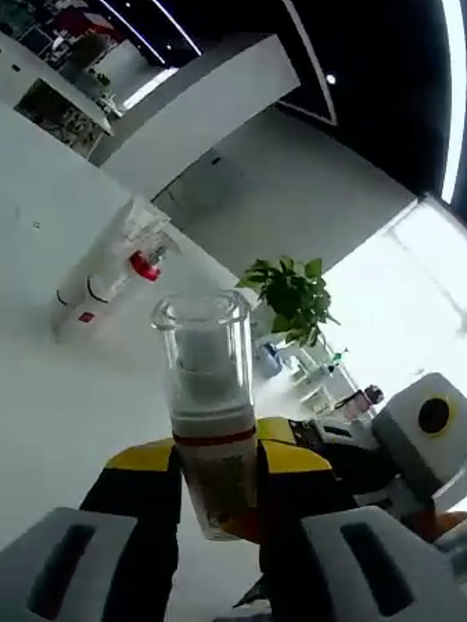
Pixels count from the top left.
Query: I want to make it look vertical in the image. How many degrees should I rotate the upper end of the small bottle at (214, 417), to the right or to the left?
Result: Turn it right by 4°.
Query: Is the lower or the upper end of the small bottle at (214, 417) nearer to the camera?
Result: Upper.
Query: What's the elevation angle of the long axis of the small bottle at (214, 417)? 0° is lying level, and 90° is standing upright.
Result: 37°.
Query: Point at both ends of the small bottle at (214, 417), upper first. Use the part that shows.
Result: (205, 292) and (224, 538)
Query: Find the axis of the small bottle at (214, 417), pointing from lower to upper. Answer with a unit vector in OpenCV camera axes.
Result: x=-0.05, y=-0.98, z=-0.21
